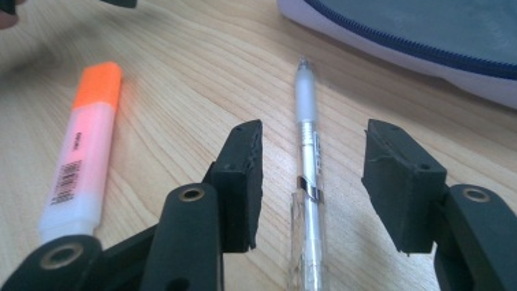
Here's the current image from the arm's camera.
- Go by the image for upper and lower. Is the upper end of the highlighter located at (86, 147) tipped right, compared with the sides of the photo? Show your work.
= Ends: upper (106, 60); lower (64, 242)
Result: Yes
